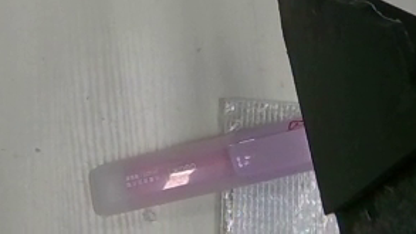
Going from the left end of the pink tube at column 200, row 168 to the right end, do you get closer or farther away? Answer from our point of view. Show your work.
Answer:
Ends: right column 310, row 143; left column 90, row 193
Axis, left to right (right, down, forward): [0.95, -0.24, -0.18]
Result: Closer
